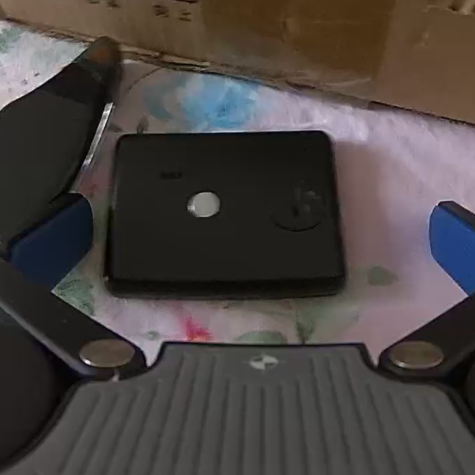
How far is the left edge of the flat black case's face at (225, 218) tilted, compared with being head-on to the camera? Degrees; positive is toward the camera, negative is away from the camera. -2
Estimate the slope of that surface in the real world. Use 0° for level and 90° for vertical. 2 deg
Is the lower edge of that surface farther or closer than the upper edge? closer
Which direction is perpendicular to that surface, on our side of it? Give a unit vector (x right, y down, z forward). x=-0.01, y=-0.32, z=-0.95
